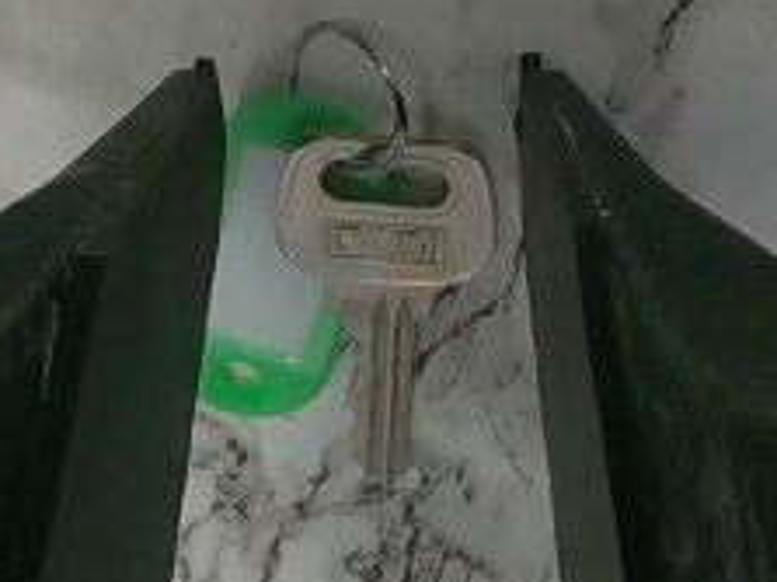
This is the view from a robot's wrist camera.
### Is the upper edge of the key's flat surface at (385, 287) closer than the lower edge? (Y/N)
Y

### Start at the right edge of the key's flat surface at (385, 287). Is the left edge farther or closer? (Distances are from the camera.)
Farther.

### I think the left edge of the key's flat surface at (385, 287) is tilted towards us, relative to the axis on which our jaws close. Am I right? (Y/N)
N

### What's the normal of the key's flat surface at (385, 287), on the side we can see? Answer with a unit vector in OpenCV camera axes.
(-0.16, 0.64, -0.75)

